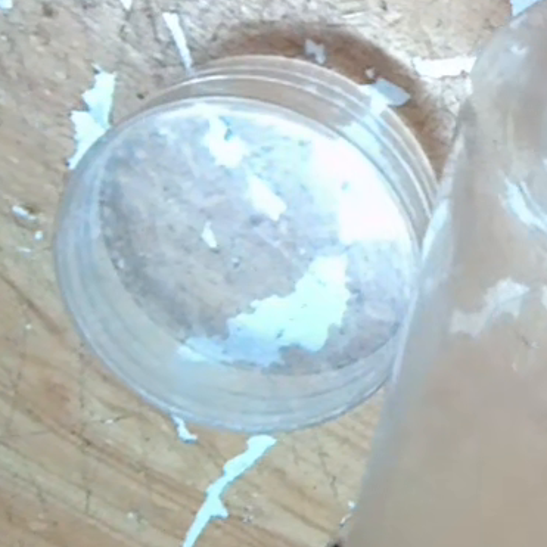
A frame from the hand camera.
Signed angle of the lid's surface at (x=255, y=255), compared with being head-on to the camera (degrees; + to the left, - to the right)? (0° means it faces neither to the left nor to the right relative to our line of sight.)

21

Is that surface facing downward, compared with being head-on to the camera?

yep

